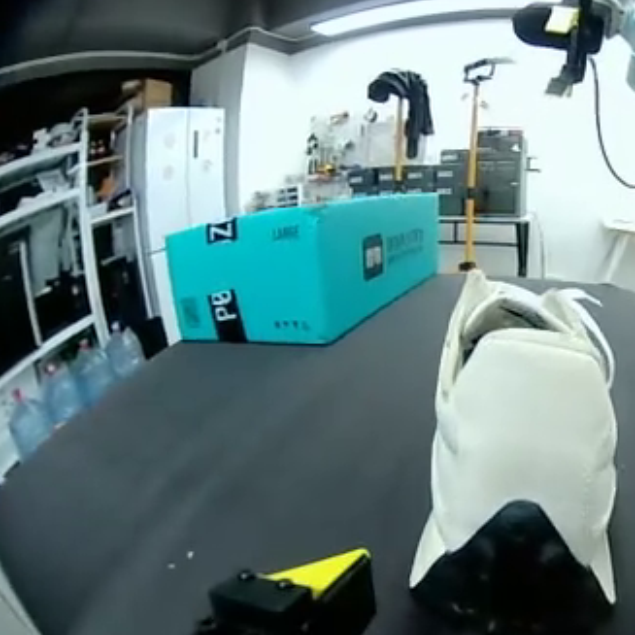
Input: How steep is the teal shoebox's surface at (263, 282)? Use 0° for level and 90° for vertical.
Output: 89 degrees
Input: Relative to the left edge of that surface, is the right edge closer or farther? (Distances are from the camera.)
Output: Closer
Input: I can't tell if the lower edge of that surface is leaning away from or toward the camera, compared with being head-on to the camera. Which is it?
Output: Away
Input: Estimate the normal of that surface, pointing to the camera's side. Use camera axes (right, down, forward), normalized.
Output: (-0.53, 0.32, -0.79)
